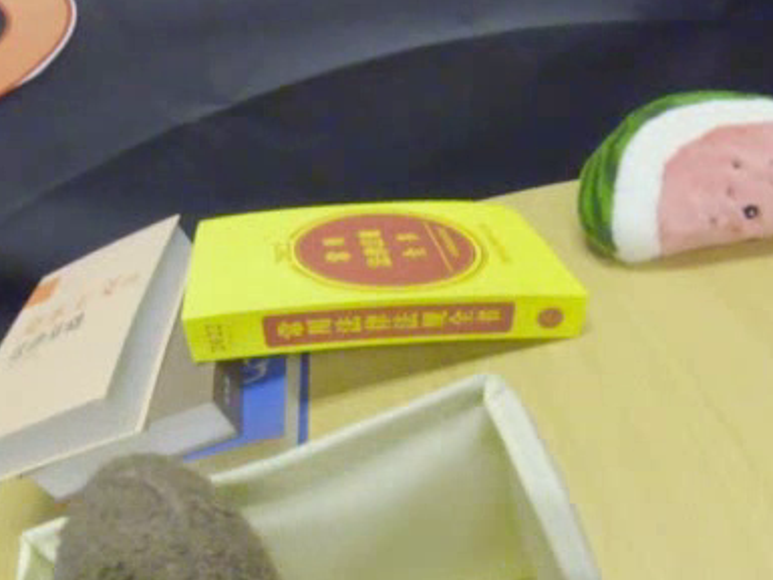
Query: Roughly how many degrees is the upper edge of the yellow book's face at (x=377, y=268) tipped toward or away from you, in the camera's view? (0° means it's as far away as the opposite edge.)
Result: Away from me by 60 deg.
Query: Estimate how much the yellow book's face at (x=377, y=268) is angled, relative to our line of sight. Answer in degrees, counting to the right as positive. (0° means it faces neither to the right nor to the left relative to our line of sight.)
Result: -1
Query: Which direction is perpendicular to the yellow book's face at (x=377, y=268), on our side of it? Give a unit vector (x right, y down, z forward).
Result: [0.01, -0.85, -0.53]
